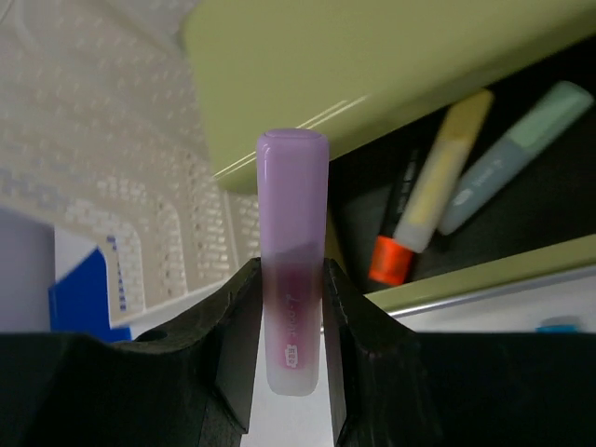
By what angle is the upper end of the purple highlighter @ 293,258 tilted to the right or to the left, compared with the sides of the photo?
0 degrees
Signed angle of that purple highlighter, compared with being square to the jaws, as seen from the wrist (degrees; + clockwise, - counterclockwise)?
1
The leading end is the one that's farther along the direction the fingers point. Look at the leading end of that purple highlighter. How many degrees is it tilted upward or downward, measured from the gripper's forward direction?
up by 63 degrees
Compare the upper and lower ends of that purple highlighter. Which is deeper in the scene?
lower
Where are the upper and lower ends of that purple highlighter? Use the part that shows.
293,128 and 292,395
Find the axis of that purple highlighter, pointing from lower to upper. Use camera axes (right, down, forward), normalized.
x=0.01, y=-0.92, z=-0.40
